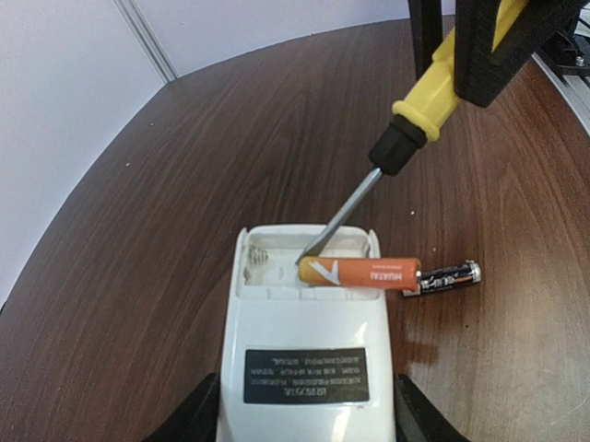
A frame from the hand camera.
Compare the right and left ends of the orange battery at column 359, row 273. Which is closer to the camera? Right.
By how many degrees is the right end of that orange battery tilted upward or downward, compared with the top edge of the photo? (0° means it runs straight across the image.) 4 degrees down.
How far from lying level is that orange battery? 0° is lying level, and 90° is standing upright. 5 degrees.
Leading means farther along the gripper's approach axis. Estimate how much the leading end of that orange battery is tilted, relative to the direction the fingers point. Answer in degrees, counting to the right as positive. -62
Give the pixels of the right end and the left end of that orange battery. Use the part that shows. column 419, row 276 and column 298, row 268
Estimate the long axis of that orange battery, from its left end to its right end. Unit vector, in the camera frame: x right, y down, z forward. x=0.85, y=-0.01, z=-0.53
